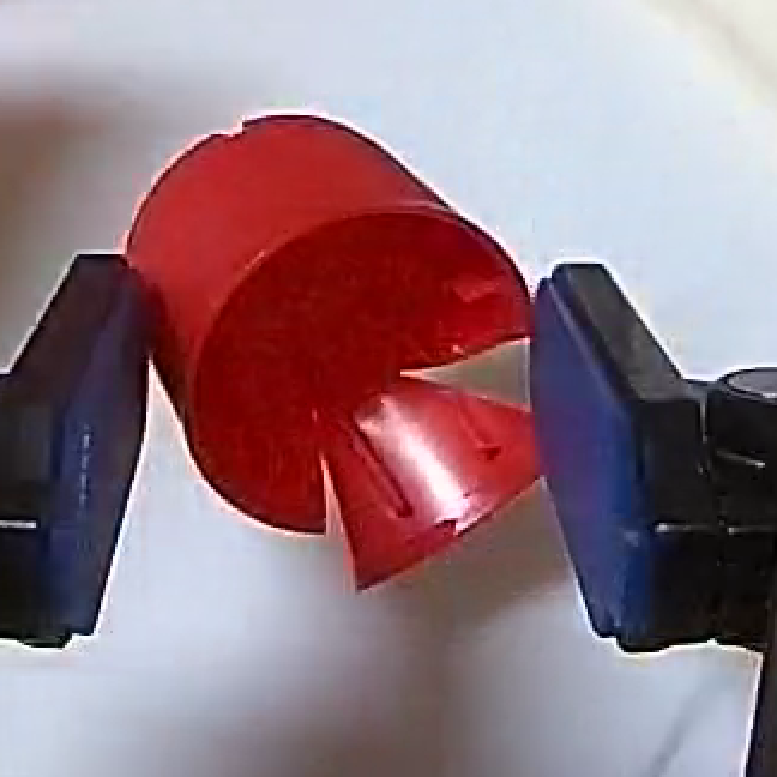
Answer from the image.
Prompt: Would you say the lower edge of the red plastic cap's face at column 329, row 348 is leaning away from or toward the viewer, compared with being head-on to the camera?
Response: Away

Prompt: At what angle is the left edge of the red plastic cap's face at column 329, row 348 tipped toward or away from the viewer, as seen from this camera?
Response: 23 degrees toward

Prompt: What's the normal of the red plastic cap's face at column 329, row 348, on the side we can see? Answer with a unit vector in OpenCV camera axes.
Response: (0.39, 0.37, -0.84)

